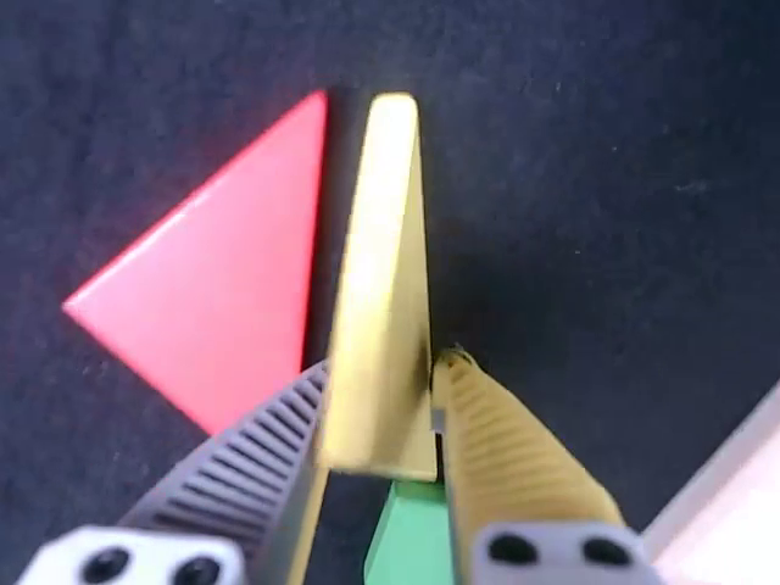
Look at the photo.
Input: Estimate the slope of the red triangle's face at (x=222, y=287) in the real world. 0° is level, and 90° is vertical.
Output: 1°
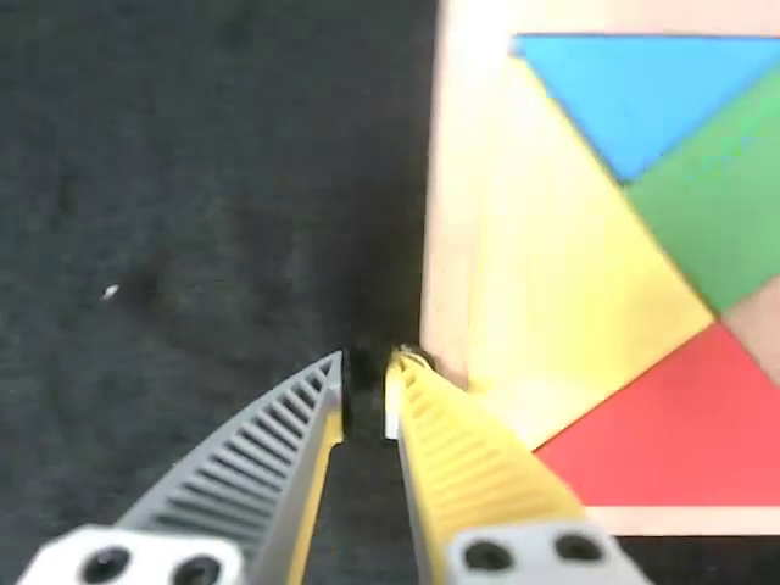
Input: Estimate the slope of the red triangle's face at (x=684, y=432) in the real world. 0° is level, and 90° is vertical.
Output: 1°
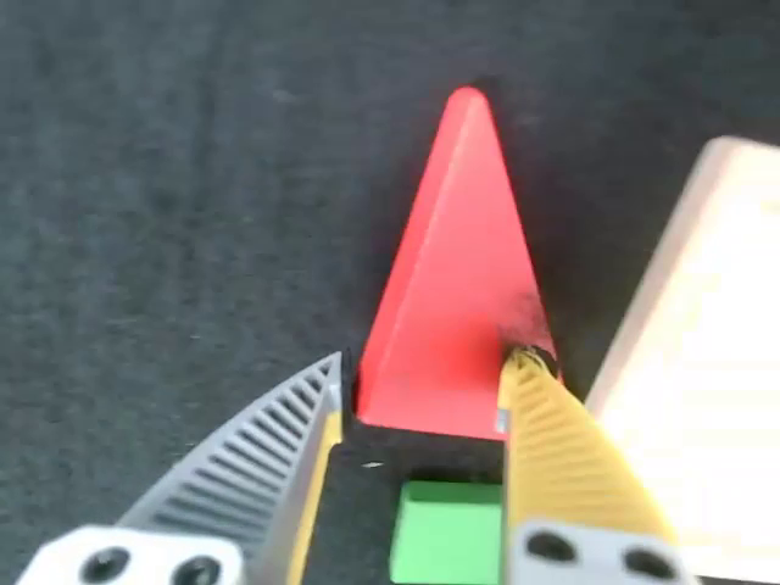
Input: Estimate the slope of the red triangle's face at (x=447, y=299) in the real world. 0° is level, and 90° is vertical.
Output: 10°
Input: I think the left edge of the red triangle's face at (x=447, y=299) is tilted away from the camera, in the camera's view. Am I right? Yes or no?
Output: no
